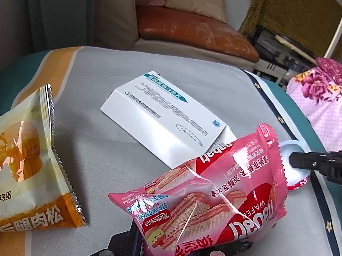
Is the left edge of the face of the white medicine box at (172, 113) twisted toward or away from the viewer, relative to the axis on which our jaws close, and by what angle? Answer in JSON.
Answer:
{"direction": "toward", "degrees": 15}
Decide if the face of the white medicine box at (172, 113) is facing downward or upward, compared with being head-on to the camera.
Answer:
up
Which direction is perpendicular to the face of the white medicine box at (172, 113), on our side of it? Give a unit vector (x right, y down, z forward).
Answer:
x=0.31, y=-0.60, z=-0.73
